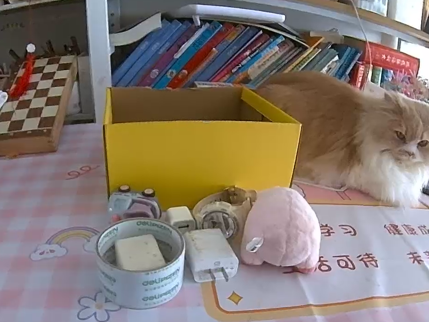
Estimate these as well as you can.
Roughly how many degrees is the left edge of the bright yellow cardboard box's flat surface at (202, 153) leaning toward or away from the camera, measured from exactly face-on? 14 degrees toward
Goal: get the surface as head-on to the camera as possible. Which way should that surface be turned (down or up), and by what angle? Turn it 23 degrees up
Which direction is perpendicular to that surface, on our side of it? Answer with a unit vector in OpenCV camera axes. (0.26, 0.40, -0.88)
